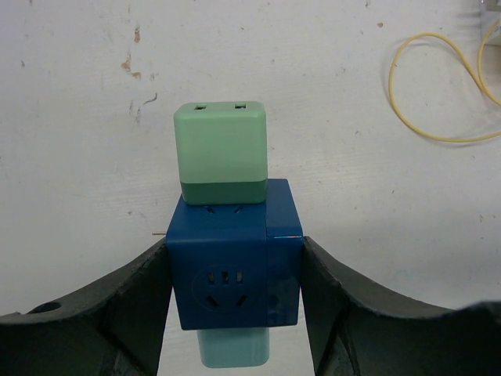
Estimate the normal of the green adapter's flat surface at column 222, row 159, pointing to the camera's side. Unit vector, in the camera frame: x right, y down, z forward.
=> x=0.05, y=0.39, z=-0.92
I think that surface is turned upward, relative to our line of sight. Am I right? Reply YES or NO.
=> NO
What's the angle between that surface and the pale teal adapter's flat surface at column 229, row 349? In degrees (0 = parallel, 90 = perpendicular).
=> 3 deg.
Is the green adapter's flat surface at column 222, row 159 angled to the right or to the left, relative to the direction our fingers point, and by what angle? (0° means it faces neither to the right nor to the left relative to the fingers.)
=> Right by 3 deg.
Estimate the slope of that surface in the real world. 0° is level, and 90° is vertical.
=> 30 deg.
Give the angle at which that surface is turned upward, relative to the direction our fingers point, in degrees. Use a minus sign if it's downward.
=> 25
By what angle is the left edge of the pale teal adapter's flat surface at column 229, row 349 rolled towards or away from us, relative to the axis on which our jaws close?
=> Towards by 5 deg.
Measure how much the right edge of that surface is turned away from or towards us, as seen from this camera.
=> Away by 3 deg.
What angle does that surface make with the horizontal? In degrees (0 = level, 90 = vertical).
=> 27 deg.
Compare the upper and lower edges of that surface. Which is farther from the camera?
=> Lower.
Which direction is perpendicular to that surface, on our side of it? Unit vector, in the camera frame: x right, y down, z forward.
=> x=0.08, y=0.35, z=-0.93
